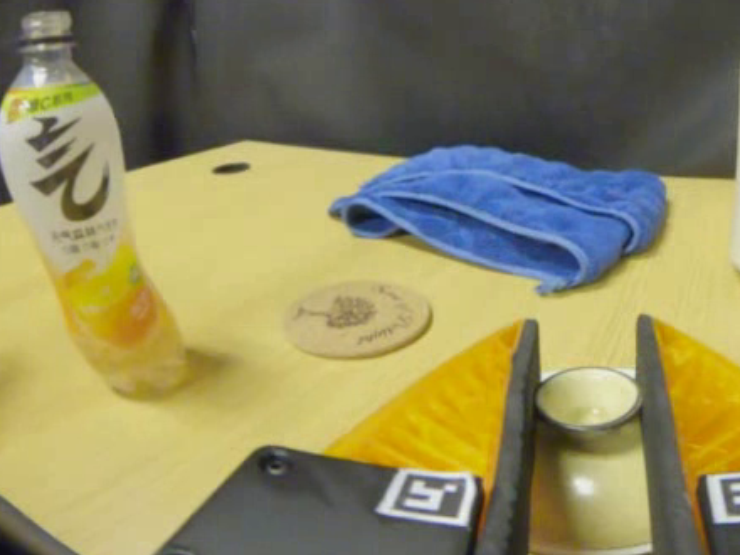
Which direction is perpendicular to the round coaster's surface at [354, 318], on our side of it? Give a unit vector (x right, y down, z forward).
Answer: x=-0.15, y=-0.87, z=-0.48
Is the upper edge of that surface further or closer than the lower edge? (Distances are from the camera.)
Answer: Further.
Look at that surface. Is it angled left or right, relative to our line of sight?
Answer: Left.
